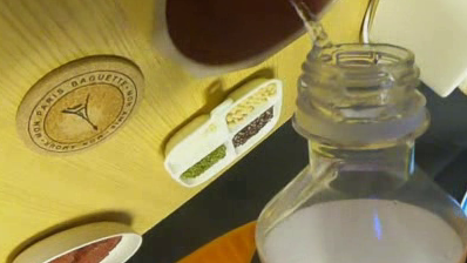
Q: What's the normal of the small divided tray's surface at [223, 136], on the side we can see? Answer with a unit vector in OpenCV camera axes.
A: (0.64, 0.65, -0.41)
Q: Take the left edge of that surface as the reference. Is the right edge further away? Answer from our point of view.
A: yes
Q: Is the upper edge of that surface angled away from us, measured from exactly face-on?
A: no
